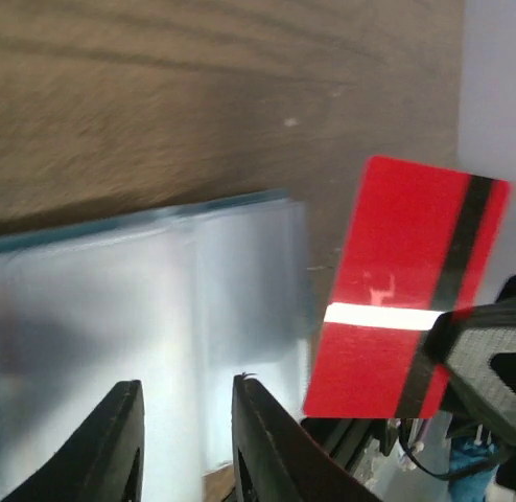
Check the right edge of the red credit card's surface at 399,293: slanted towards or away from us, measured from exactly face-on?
Away
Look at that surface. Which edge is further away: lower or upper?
Lower
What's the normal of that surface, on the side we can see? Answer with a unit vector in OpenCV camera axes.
(0.33, 0.23, -0.91)
